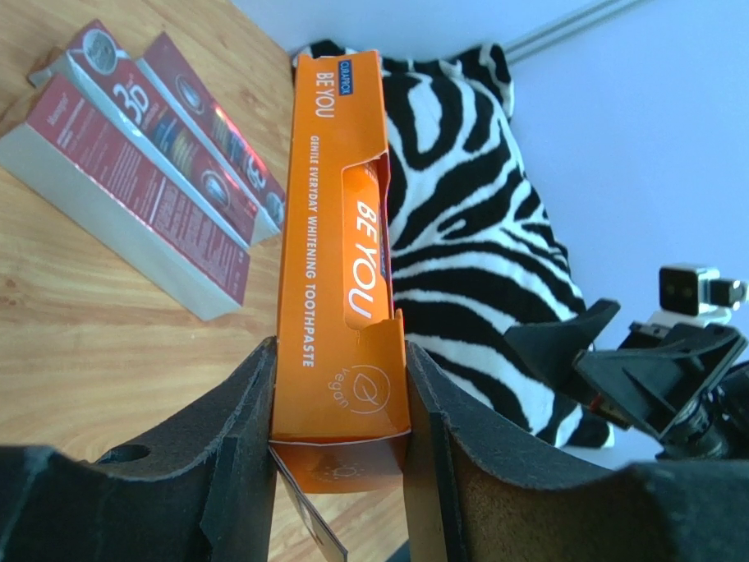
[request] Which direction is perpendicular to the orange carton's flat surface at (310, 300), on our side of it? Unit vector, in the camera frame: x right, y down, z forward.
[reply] [-0.03, -0.59, -0.81]
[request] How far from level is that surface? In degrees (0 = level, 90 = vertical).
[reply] 65 degrees
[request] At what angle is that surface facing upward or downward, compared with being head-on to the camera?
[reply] 34 degrees up
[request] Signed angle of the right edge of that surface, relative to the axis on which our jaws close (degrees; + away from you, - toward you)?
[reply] -4
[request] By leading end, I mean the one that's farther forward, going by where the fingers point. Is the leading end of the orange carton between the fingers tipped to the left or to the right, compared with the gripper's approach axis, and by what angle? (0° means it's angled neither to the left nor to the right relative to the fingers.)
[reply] 1 degree left
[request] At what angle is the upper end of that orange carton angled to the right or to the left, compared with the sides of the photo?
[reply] 0 degrees
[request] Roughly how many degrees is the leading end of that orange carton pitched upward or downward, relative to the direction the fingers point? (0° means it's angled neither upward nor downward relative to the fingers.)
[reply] 4 degrees up
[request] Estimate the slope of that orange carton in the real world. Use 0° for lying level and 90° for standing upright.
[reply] 1 degree
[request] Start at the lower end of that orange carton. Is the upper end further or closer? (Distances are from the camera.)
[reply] further
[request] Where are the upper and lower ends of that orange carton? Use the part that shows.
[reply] (336, 52) and (339, 492)
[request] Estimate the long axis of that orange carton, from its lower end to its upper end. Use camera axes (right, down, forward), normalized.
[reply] [-0.05, -0.80, 0.60]
